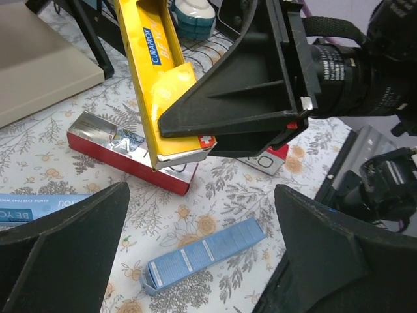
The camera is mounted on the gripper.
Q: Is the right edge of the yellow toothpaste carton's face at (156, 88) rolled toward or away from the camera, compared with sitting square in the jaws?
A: Away from the camera
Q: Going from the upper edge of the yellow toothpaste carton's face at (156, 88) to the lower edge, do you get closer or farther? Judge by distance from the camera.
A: Closer
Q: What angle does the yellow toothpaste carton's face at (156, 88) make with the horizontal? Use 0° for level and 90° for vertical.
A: 19°
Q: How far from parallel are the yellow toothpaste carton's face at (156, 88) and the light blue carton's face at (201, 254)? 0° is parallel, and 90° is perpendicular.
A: 19°
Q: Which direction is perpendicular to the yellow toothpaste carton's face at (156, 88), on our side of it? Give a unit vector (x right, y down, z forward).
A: x=0.17, y=-0.30, z=-0.94
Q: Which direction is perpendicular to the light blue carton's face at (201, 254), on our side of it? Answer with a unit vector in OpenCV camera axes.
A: x=0.29, y=-0.56, z=-0.78
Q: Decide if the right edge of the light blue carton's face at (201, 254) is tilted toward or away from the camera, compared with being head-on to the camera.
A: Away from the camera
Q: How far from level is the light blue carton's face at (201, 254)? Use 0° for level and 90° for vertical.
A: 0°
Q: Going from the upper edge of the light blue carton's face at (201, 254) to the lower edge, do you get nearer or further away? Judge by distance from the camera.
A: Nearer
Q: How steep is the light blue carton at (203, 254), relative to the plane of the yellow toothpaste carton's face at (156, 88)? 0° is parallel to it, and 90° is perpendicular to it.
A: 14°
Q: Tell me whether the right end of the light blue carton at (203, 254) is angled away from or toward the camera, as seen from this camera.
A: Away from the camera
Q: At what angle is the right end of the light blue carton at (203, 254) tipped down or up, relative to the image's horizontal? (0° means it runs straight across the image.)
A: 25° up
